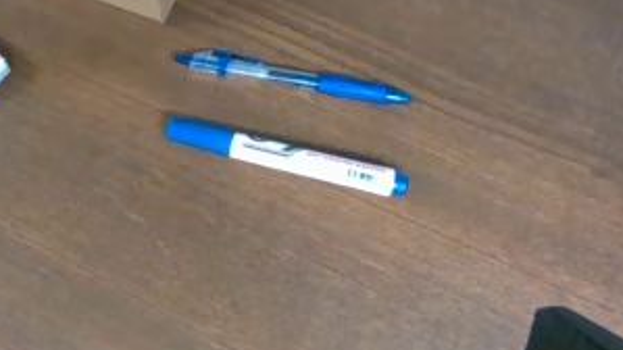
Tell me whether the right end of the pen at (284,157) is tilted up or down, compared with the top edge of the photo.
Down.

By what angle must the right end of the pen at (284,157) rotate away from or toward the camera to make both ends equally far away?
Turn it 1 degree toward the camera.

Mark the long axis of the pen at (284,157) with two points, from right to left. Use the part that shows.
(409,187) and (166,128)

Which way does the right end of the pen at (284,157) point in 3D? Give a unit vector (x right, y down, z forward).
(0.97, 0.23, 0.07)

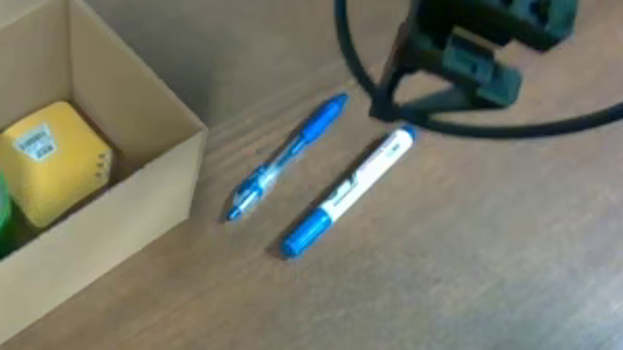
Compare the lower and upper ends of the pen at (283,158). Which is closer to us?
Lower.

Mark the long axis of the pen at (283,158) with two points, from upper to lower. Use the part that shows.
(346,94) and (225,217)

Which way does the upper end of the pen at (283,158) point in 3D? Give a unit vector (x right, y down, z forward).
(0.56, -0.60, 0.57)

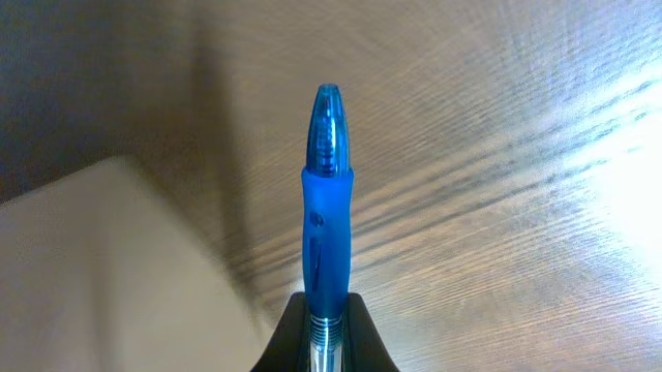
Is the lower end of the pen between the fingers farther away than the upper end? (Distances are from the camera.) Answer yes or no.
Yes.

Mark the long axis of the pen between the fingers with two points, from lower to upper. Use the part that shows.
(326,371) and (331,85)

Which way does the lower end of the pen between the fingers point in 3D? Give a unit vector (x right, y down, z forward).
(-0.02, 0.98, 0.20)

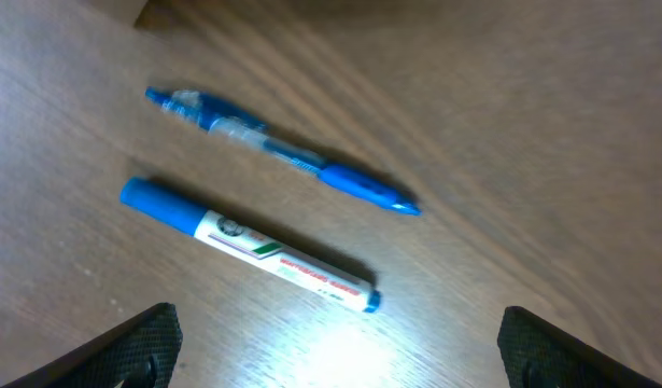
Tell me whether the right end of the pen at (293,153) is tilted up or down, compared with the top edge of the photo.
Down.

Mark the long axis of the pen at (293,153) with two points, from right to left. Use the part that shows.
(419,214) and (149,84)

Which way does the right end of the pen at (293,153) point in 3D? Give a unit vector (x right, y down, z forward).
(0.90, 0.43, 0.09)

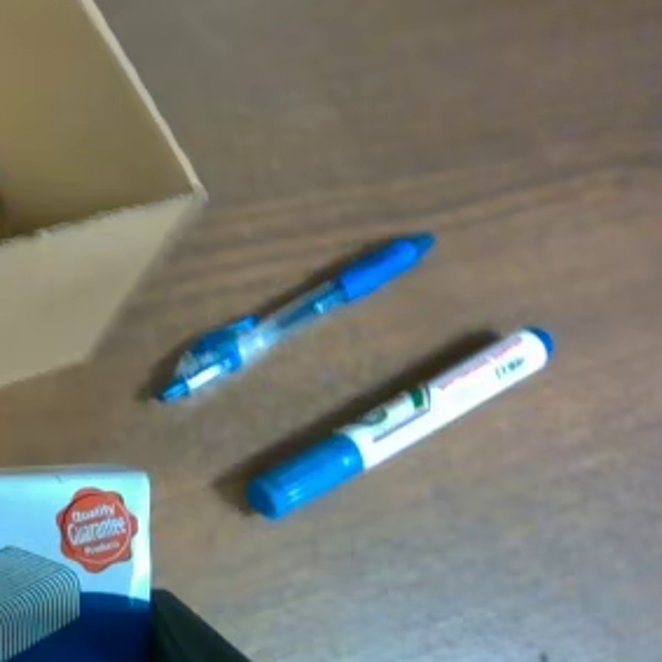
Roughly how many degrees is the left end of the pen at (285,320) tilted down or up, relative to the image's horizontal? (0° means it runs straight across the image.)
28 degrees down.

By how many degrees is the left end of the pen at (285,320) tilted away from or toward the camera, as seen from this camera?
40 degrees toward.

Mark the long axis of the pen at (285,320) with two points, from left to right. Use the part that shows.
(155,390) and (435,239)

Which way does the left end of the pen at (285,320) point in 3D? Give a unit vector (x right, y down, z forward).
(-0.65, 0.40, -0.65)

